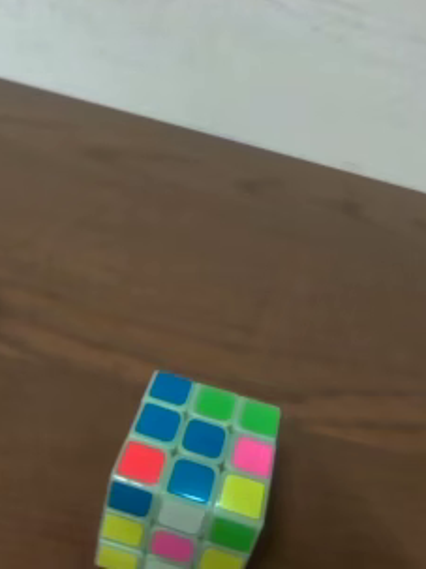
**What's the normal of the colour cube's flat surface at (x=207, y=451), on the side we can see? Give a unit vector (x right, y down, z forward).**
[0.21, -0.77, -0.60]

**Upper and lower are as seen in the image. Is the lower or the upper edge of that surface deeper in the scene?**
Upper.

